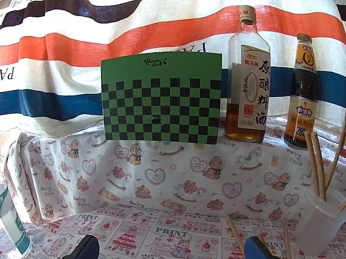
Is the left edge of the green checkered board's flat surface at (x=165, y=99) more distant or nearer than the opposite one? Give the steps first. Normal (right, down, forward): x=-0.15, y=0.23, z=-0.96
Result: more distant
